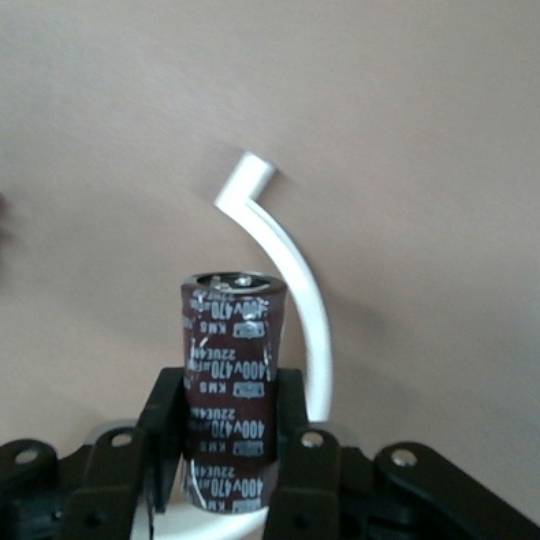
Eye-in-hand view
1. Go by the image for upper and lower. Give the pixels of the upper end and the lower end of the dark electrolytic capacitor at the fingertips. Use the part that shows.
(226, 272) and (234, 513)
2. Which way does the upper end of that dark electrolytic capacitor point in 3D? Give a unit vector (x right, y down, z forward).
x=-0.03, y=-0.99, z=-0.10
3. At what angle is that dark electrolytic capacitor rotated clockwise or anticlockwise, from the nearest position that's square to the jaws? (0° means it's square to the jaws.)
1 deg anticlockwise.
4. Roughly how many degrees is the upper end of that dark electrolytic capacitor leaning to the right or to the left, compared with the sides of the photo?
2 deg left.
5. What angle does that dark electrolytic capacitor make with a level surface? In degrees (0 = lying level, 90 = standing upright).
2 deg.
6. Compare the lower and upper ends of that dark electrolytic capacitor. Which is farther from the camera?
Lower.
